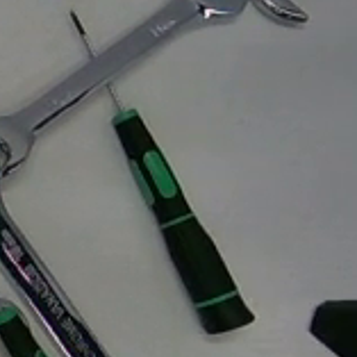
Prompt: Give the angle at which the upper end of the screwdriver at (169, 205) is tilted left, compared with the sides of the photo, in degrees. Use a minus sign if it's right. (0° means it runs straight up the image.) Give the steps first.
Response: Ends: upper (108, 85); lower (232, 330)
Result: 27

